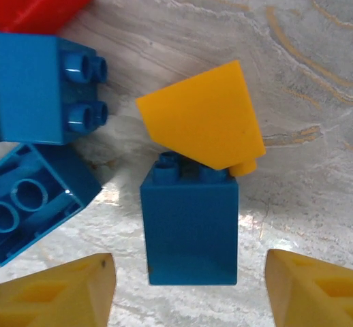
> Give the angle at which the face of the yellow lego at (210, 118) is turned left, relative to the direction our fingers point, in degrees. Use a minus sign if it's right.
3
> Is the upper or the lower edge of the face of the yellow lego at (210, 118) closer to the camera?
Upper
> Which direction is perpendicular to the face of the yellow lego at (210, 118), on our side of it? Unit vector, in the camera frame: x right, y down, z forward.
x=-0.10, y=0.31, z=-0.95
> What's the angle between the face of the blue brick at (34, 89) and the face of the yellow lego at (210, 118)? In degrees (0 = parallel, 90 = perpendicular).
3 degrees
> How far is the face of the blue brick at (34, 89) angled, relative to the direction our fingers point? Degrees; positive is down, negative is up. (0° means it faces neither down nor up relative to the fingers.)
-9
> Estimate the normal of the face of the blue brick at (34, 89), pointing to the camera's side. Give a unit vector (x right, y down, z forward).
x=-0.05, y=0.28, z=-0.96
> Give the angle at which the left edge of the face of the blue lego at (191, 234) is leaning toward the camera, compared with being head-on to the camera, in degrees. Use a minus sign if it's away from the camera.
-2
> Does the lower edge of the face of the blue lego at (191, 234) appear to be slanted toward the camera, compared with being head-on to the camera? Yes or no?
No
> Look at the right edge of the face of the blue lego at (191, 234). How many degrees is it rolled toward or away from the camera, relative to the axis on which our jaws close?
2 degrees toward
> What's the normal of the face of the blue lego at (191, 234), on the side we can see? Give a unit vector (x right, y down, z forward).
x=-0.08, y=0.26, z=-0.96
